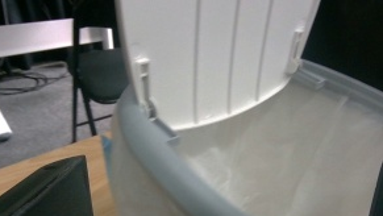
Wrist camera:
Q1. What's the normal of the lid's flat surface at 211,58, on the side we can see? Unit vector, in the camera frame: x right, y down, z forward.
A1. x=0.62, y=0.36, z=-0.70

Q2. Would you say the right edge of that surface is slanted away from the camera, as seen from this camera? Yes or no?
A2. Yes

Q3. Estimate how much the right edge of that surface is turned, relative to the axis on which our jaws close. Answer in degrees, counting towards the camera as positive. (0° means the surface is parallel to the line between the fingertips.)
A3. -40

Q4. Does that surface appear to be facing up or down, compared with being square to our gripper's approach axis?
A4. Down

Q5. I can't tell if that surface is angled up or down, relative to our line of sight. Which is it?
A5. Down

